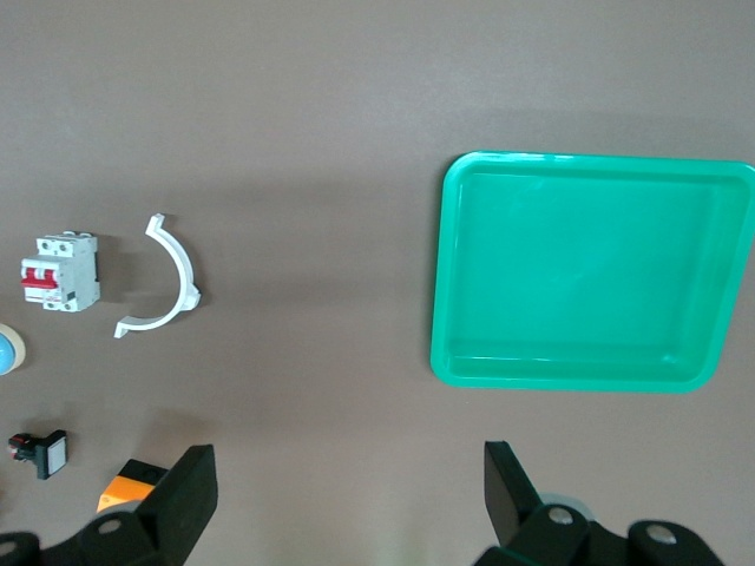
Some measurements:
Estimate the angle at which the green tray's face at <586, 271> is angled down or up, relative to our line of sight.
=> 17° down
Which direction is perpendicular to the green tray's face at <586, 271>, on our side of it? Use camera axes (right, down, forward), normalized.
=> x=0.00, y=0.28, z=-0.96
